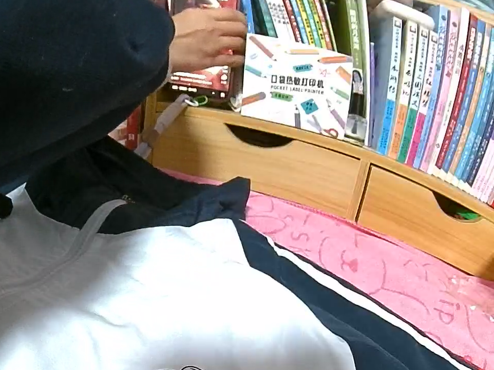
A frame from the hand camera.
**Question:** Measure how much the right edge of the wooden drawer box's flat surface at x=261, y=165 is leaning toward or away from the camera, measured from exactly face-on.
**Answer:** Toward the camera by 3°.

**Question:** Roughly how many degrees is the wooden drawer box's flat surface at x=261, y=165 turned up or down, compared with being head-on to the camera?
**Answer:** Down by 6°.

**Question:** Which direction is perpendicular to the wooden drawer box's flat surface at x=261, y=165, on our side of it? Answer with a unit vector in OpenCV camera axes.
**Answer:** x=-0.09, y=0.16, z=-0.98

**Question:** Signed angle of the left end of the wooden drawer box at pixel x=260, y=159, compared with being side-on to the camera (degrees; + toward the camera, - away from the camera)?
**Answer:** -1

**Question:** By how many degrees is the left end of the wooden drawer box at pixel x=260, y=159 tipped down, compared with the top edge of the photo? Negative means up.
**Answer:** -18

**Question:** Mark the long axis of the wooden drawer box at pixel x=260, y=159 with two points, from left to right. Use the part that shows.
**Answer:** x=156, y=132 and x=360, y=197

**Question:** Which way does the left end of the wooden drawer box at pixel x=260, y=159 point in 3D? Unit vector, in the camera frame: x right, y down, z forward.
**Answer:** x=-0.96, y=-0.28, z=0.04

